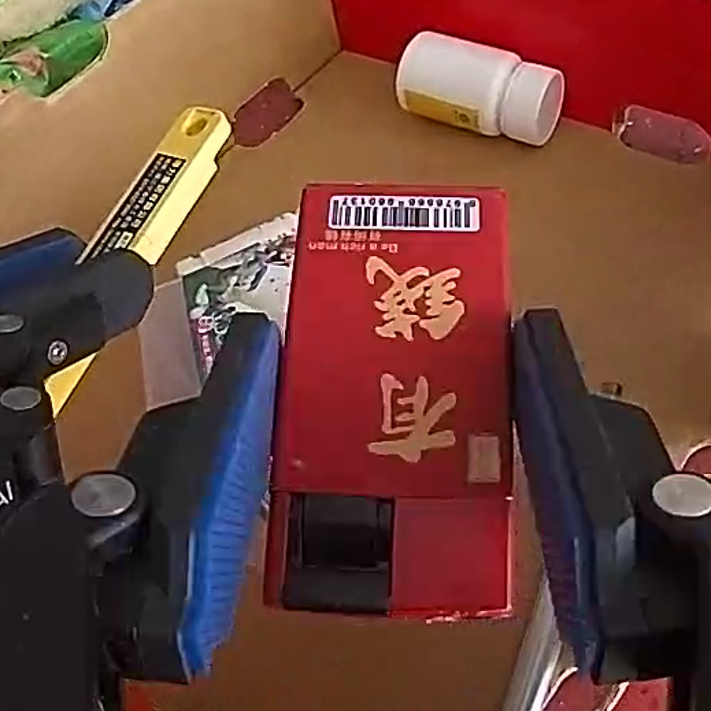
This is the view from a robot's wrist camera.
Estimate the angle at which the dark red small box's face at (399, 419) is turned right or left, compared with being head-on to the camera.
0 degrees
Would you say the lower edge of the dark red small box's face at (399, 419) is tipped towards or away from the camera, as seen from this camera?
towards
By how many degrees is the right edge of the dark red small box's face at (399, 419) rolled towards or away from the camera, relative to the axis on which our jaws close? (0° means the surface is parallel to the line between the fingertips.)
0 degrees
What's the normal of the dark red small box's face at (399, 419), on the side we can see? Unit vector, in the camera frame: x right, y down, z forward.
[-0.04, -0.37, -0.93]
